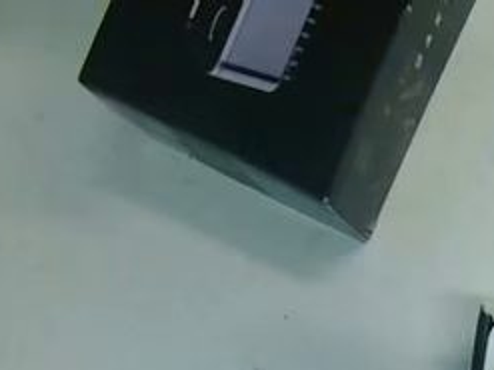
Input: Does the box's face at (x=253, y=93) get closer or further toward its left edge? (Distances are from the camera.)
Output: Further.
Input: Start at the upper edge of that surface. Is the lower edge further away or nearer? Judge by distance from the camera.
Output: Nearer.
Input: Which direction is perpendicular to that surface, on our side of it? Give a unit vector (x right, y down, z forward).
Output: [-0.44, -0.29, -0.85]
